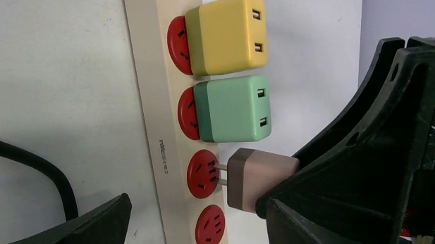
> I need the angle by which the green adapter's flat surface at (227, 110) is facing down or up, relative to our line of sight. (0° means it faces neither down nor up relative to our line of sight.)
down by 7°
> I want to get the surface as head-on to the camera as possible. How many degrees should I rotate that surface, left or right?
turn it right by 29°
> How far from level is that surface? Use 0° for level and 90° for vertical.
80°
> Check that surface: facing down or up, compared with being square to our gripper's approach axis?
up
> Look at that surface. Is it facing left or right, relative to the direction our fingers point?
left
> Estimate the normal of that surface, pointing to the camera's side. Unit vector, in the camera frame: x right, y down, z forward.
[-0.51, 0.14, -0.85]
